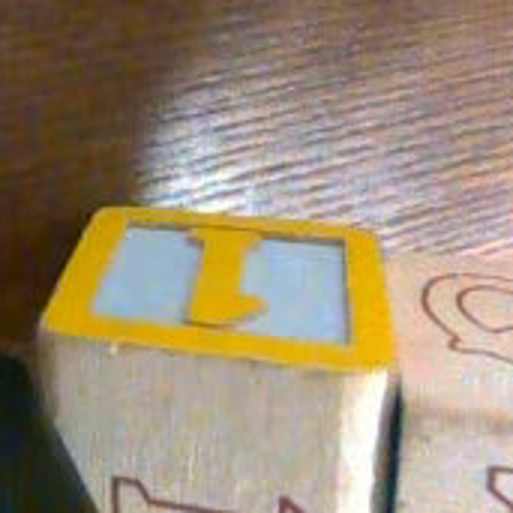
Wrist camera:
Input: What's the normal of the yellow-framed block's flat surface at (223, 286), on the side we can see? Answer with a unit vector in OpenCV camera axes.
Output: [0.06, -0.89, -0.45]
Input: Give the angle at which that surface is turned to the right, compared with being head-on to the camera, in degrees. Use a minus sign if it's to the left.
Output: 7
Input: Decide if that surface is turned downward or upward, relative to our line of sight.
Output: up
